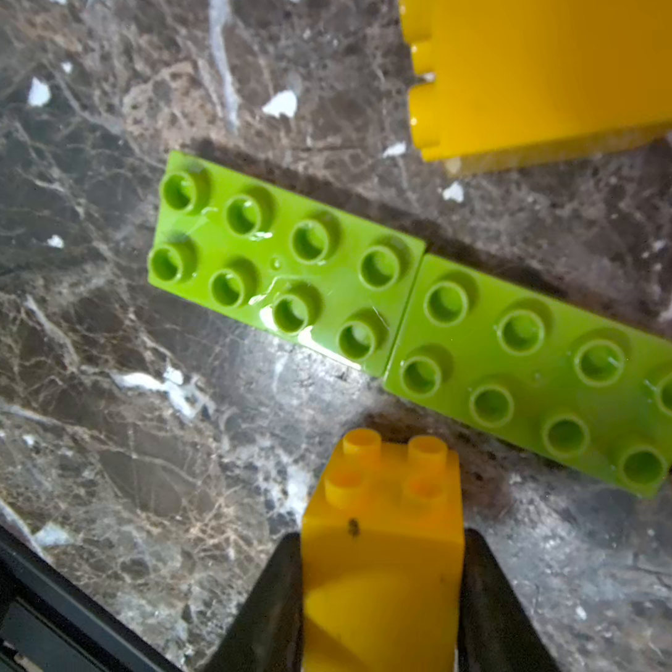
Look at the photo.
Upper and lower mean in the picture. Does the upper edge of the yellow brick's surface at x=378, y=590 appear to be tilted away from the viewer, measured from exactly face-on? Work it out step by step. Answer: Normal (right, down, forward): (-0.19, 0.14, -0.97)
Result: no
